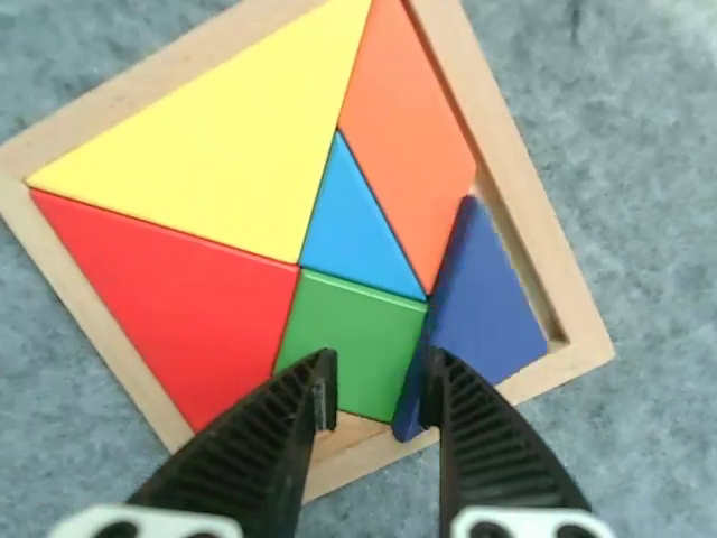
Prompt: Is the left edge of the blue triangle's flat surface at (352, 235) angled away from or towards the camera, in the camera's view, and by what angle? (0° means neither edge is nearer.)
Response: away from the camera by 1 degree

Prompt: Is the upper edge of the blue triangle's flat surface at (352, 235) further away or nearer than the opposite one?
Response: nearer

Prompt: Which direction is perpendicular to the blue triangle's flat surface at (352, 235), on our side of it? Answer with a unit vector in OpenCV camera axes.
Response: [-0.01, 0.24, -0.97]

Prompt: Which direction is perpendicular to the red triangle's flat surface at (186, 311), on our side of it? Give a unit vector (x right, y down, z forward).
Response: [-0.04, 0.26, -0.96]

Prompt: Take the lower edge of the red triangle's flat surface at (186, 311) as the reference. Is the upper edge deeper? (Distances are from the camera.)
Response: no

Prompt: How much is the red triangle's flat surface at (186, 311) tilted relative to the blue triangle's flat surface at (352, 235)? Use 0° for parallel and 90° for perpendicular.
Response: 2 degrees

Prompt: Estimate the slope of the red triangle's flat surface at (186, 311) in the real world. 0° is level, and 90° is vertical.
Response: 1 degree

